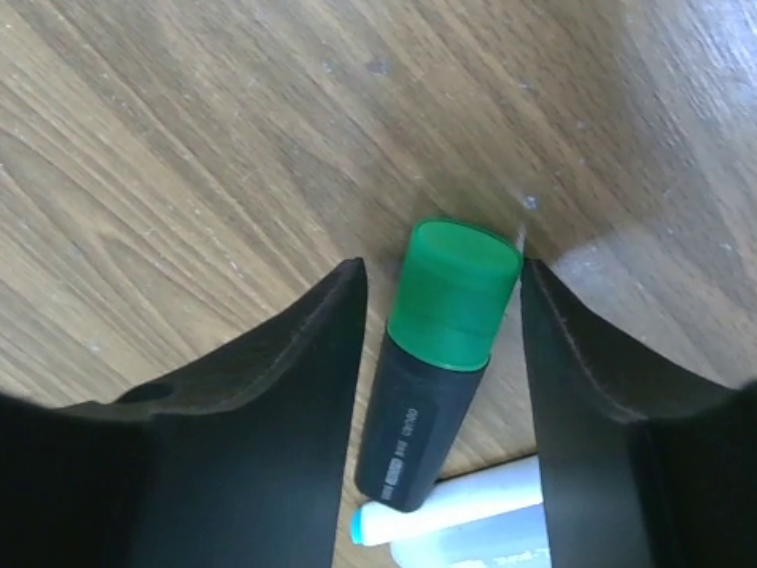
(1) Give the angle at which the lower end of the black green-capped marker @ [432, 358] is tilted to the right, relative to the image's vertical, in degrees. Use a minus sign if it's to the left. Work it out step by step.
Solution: Ends: lower [384, 504]; upper [474, 226]
Result: -18
